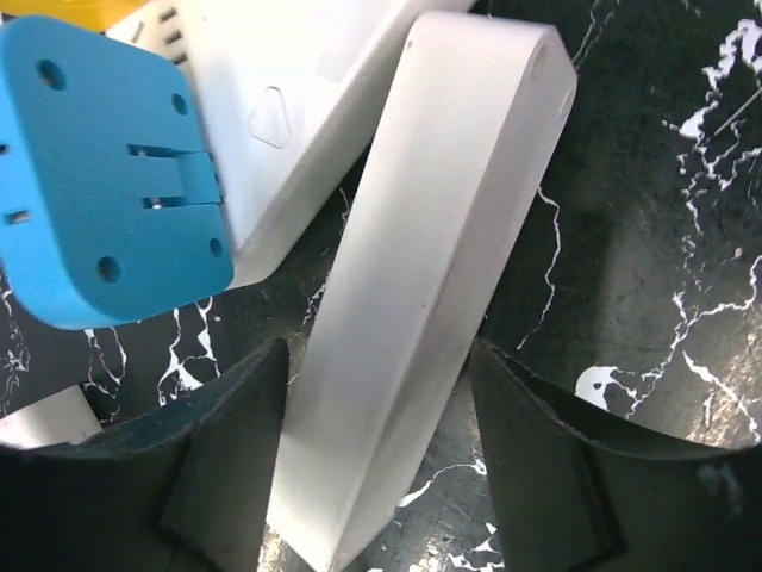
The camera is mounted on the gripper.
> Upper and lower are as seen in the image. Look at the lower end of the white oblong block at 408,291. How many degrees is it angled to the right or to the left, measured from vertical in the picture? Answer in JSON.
{"direction": "left", "degrees": 20}
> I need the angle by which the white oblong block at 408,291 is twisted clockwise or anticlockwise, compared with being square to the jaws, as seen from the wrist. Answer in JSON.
{"direction": "clockwise", "degrees": 22}
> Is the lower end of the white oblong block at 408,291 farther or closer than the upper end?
Farther.
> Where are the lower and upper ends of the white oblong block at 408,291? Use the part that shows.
308,566 and 510,12
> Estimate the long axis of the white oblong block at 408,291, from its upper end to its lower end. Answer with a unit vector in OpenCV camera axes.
(-0.31, 0.91, 0.29)
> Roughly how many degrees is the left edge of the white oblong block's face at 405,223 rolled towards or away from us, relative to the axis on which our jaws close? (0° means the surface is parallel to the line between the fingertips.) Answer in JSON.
{"direction": "away", "degrees": 26}
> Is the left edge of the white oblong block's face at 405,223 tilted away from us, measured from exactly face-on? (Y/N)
Y
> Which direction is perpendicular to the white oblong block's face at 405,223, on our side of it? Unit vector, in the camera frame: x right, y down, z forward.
(-0.45, 0.11, -0.89)
